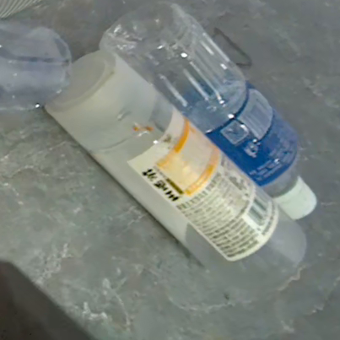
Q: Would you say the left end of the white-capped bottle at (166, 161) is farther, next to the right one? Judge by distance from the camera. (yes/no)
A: No
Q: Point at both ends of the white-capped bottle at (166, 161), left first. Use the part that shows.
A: (69, 66) and (287, 281)
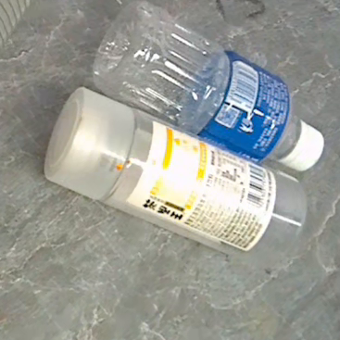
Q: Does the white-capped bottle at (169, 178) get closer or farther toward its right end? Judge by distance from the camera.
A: Farther
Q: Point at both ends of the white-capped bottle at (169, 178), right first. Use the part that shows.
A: (298, 236) and (54, 125)
